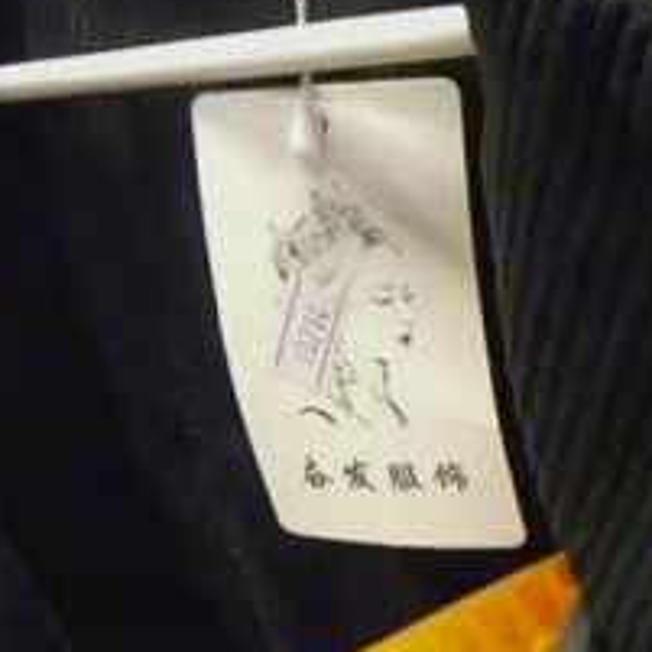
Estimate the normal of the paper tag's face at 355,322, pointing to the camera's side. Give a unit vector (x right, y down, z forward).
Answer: x=-0.43, y=0.34, z=-0.83
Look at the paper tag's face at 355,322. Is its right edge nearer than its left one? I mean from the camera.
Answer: yes
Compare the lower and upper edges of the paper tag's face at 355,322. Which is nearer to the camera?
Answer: upper
